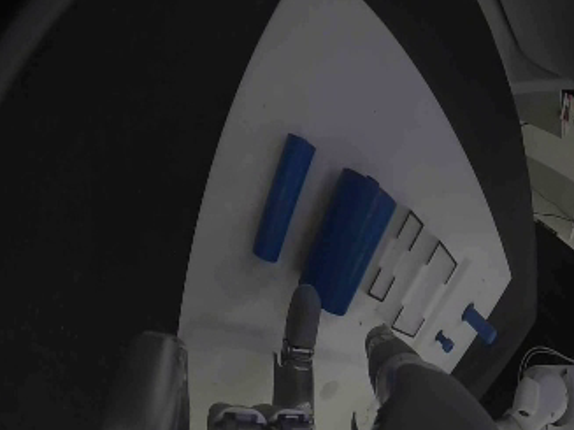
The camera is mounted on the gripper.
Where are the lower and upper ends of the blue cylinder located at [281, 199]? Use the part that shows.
[264, 259] and [301, 138]
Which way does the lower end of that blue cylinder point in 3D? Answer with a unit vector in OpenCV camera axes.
x=-0.35, y=0.93, z=0.15
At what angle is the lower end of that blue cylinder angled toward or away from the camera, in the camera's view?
Away from the camera by 7 degrees.
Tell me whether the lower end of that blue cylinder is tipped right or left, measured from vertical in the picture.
Left.
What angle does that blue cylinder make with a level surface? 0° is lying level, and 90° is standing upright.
2 degrees.
